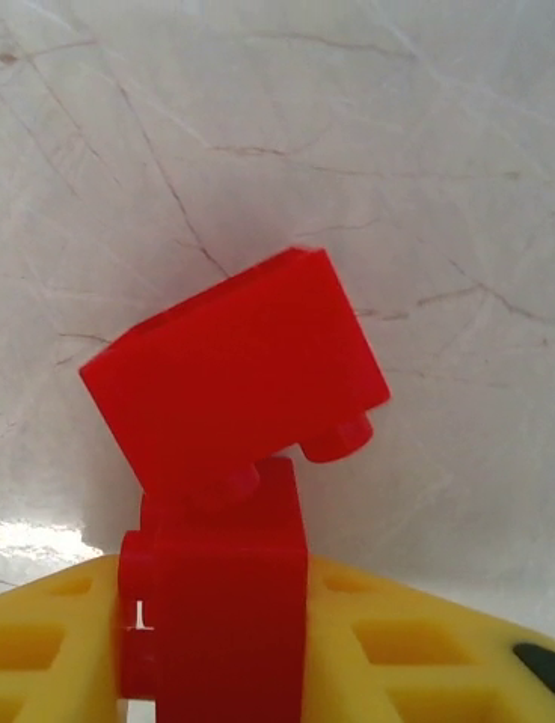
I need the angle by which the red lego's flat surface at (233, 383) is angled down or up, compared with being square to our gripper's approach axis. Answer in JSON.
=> {"direction": "up", "degrees": 13}
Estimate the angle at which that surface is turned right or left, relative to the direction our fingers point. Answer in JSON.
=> {"direction": "left", "degrees": 3}
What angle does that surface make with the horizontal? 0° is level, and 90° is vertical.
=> 2 degrees
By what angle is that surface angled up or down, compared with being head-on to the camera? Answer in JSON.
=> {"direction": "down", "degrees": 15}
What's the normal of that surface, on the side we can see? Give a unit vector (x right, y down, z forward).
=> (0.07, 0.23, -0.97)
